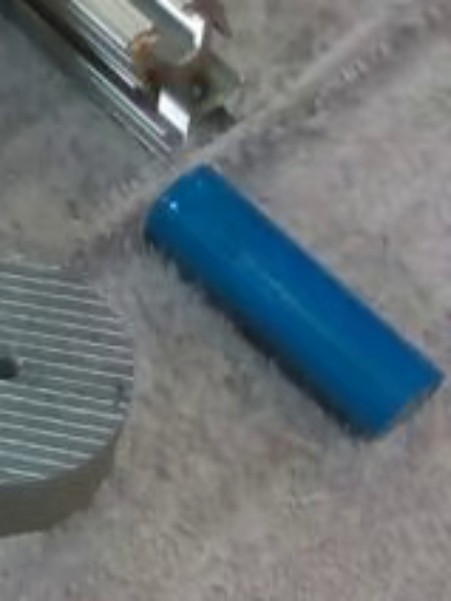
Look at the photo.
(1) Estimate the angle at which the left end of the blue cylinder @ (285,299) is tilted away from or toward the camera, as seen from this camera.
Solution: 13° away from the camera
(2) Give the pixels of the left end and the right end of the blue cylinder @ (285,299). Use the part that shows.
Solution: (167,189) and (407,414)
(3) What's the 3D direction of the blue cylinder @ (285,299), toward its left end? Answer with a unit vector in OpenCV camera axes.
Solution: x=-0.68, y=-0.70, z=0.24
